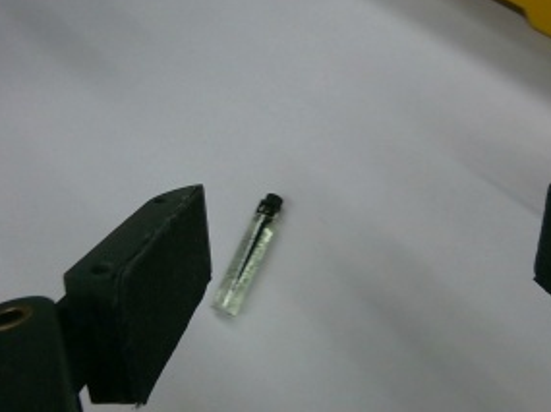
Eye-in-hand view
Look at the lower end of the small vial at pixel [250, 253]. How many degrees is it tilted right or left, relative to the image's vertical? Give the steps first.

Ends: lower [222, 313]; upper [277, 195]
Result: 25 degrees left

